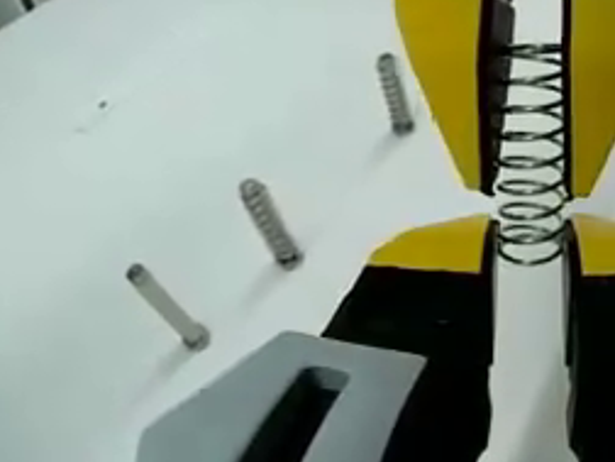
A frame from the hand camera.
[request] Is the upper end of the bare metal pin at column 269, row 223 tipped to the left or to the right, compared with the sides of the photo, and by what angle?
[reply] 28° left
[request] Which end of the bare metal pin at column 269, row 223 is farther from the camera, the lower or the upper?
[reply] lower
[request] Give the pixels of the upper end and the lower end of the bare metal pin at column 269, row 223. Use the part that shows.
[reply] column 247, row 180 and column 293, row 266
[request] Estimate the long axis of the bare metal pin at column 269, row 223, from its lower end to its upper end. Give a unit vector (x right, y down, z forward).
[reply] x=-0.30, y=-0.66, z=-0.69
